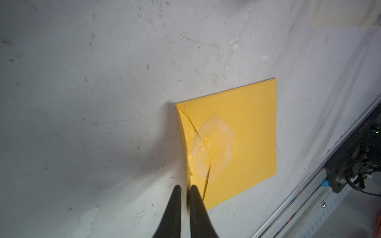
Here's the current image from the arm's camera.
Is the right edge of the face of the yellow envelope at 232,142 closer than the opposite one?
no

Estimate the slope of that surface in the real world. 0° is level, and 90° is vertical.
1 deg

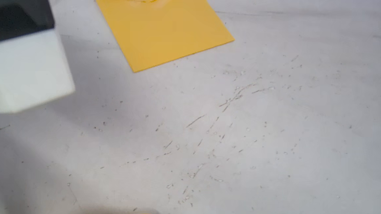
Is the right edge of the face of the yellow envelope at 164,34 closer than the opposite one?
no

